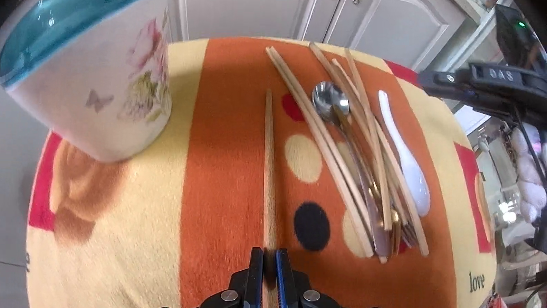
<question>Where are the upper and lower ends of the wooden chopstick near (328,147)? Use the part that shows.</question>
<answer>(268,47) and (373,255)</answer>
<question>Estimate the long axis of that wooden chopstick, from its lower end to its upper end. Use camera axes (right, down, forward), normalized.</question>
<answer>x=-0.35, y=-0.85, z=0.41</answer>
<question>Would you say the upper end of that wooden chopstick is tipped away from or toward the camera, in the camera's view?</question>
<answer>Away.</answer>
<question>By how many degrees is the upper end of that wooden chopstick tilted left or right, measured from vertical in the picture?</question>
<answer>27° left.</answer>
